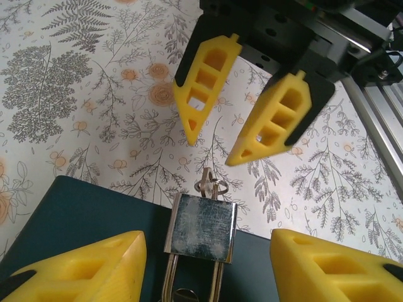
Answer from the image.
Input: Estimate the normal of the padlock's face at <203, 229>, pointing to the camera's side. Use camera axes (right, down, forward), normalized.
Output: x=0.09, y=-0.43, z=-0.90
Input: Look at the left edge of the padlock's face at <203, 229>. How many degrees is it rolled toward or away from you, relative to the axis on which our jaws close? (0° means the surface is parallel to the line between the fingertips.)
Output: Toward by 7 deg
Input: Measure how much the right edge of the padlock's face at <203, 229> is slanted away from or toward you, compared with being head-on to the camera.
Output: Away by 6 deg
